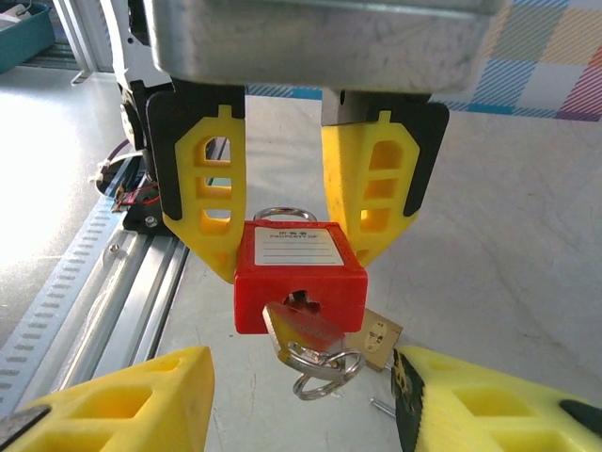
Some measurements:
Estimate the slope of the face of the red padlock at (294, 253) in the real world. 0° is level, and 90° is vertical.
24 degrees.
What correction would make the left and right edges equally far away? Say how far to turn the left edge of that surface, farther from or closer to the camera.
Turn it 5 degrees farther from the camera.
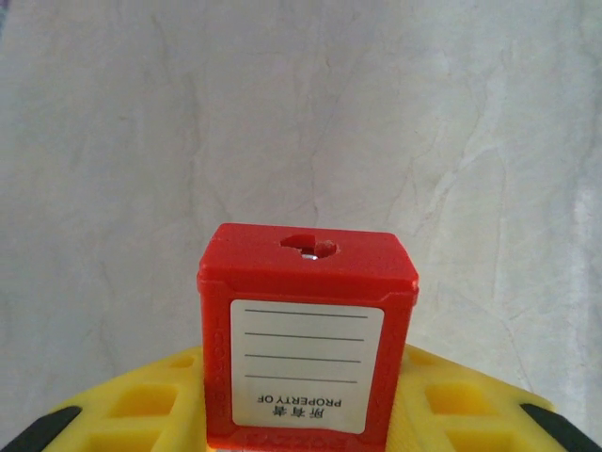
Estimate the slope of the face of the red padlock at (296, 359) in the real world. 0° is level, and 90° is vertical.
34 degrees.
